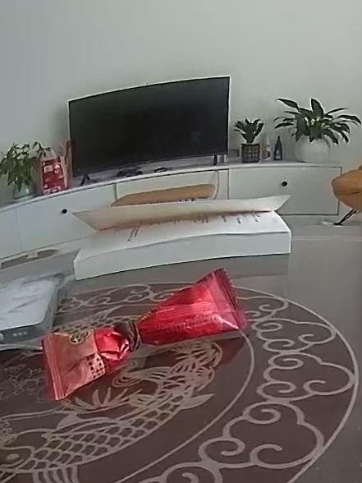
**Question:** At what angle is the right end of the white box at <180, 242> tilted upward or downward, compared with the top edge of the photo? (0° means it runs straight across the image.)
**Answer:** Up by 8 degrees

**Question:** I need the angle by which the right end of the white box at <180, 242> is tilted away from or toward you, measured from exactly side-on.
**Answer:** Toward by 2 degrees

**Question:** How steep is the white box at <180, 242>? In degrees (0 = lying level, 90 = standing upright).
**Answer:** 0 degrees

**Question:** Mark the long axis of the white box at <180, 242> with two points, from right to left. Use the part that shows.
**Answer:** <290, 232> and <73, 262>

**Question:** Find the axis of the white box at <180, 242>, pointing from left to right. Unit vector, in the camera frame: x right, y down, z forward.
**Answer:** x=0.99, y=-0.10, z=-0.03

